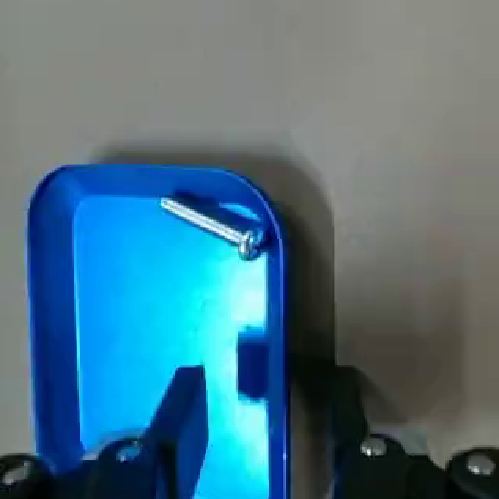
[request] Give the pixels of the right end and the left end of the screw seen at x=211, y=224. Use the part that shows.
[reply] x=262, y=249 and x=160, y=199
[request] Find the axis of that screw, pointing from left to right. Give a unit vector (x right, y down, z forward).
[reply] (0.82, 0.41, -0.41)
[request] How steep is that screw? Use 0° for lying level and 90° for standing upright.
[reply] 0 degrees.
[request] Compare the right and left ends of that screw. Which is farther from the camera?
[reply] Left.
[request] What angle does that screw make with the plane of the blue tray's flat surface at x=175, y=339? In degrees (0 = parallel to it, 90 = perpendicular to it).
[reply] 0 degrees.
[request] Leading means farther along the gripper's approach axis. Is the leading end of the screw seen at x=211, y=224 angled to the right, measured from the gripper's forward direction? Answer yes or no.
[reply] No.
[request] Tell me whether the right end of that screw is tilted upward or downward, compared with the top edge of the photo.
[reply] Down.
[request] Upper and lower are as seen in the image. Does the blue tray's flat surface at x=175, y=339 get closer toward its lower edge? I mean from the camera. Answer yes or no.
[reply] No.
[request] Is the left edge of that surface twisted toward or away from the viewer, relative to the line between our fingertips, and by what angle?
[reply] 25 degrees away.
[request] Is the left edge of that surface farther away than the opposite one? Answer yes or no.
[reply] Yes.
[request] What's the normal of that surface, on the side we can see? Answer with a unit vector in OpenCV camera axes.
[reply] (-0.51, 0.16, -0.85)
